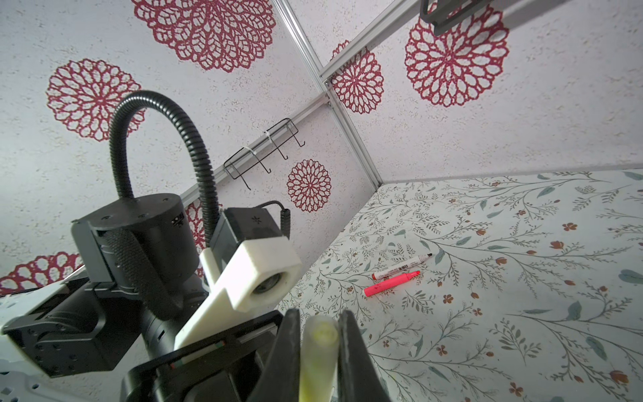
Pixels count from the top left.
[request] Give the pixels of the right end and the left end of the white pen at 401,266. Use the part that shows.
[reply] 432,254 and 372,278
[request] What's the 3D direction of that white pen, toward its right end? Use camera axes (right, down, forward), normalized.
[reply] (0.84, -0.44, -0.32)
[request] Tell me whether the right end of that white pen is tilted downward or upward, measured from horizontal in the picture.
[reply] upward
